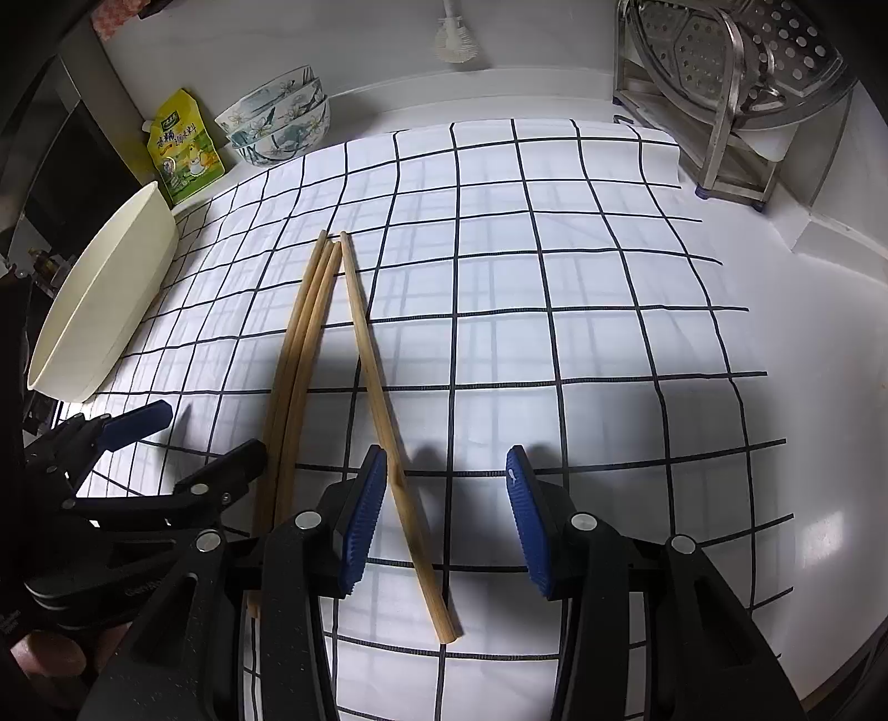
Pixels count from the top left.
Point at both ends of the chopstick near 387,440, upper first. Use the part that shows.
344,231 and 449,642
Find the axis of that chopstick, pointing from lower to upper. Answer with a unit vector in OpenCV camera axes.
(-0.29, -0.82, 0.49)
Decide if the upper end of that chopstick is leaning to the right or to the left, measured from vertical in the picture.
To the left.
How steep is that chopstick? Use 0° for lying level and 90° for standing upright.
0 deg.
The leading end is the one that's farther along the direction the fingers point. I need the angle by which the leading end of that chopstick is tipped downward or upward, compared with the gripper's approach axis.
47 deg upward.
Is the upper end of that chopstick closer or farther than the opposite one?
Farther.
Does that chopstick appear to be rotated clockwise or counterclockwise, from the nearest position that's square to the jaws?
Counterclockwise.
